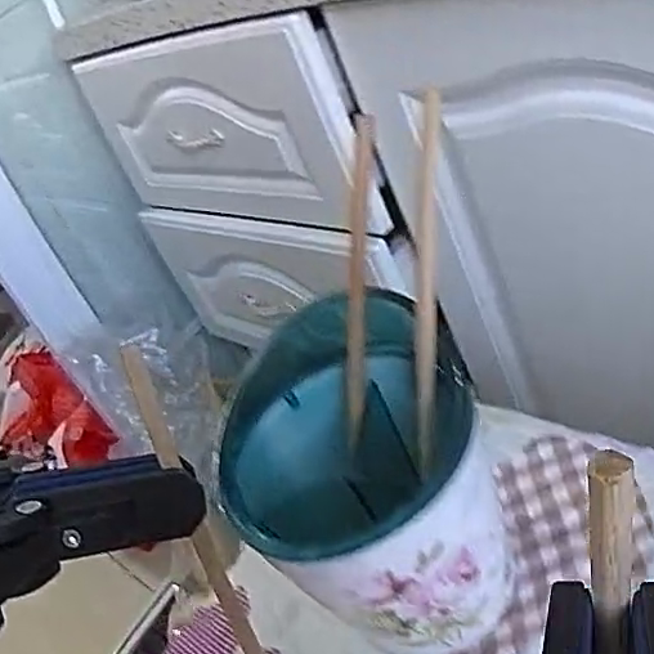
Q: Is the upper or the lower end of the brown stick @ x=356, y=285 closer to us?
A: upper
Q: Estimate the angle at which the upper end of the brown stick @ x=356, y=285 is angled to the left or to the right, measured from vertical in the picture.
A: 1° right
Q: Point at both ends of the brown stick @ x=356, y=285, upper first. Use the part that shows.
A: x=364, y=114 and x=356, y=457
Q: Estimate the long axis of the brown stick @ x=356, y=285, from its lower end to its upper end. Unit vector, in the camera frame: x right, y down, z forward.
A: x=-0.01, y=-0.97, z=-0.25
